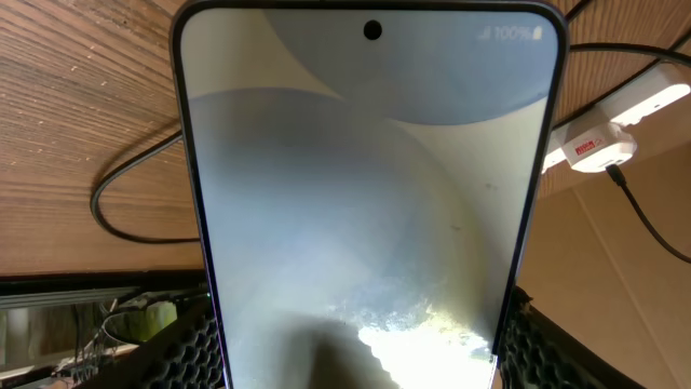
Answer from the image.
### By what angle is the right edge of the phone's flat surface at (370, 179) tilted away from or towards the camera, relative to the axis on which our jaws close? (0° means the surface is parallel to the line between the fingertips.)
0 deg

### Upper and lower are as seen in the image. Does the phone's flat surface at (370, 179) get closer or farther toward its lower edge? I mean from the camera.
farther

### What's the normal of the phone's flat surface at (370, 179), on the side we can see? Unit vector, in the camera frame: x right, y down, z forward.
[0.00, 0.39, -0.92]

